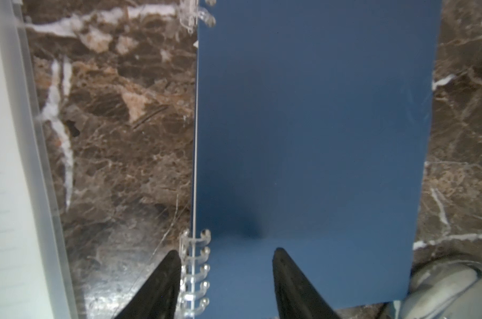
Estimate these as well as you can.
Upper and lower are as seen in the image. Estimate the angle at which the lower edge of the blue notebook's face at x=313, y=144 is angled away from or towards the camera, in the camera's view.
2 degrees away from the camera.
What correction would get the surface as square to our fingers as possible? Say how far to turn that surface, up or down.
Turn it 22 degrees down.
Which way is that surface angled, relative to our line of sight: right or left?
Right.
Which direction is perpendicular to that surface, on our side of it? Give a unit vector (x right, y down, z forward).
x=0.26, y=0.09, z=-0.96
